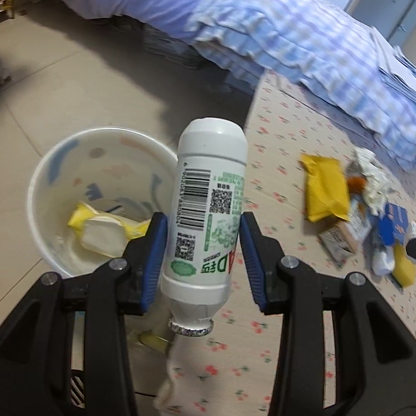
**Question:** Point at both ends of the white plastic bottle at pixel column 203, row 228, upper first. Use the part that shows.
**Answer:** column 218, row 118 and column 185, row 335

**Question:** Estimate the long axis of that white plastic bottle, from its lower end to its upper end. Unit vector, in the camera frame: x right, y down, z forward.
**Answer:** x=0.14, y=-0.99, z=0.00

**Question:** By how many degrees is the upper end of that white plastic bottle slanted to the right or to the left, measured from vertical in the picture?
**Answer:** To the right by 9 degrees

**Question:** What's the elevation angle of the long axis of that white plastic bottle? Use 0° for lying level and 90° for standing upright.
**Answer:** 26 degrees

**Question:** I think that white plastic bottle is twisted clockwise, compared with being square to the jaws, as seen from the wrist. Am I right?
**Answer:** Yes

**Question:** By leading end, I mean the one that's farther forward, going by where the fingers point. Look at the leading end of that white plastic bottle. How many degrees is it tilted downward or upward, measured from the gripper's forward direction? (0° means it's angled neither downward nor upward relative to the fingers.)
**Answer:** Upward by 63 degrees

